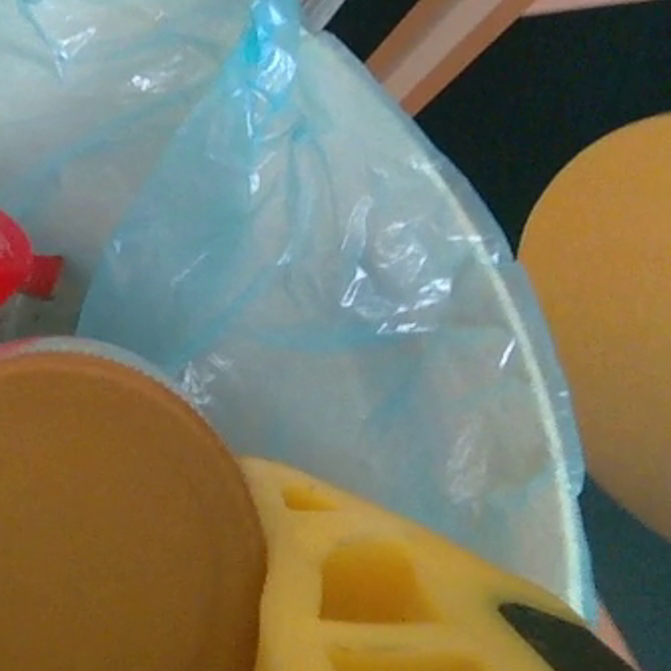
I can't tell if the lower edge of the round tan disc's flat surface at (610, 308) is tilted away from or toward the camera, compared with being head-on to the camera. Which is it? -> away from the camera
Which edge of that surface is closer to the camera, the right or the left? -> the right edge
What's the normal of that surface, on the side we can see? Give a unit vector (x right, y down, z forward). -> (-0.73, 0.23, -0.64)
